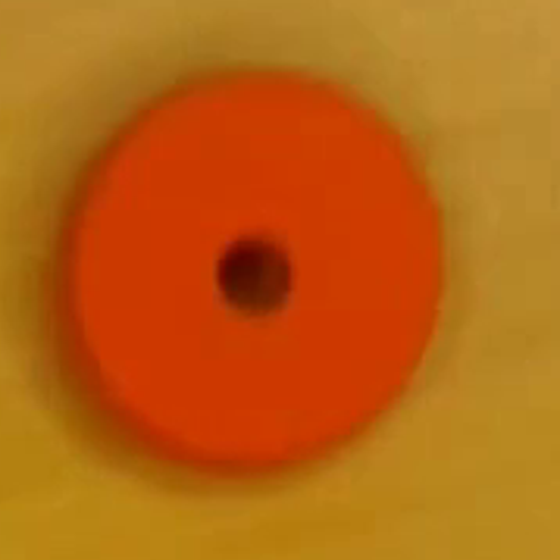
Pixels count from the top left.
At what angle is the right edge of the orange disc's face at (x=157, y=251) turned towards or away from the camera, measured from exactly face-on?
Away by 7 degrees
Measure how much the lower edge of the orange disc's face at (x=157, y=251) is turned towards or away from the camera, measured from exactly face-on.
Towards by 5 degrees
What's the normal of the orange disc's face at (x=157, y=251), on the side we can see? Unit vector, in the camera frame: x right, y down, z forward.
(0.17, -0.07, -0.98)
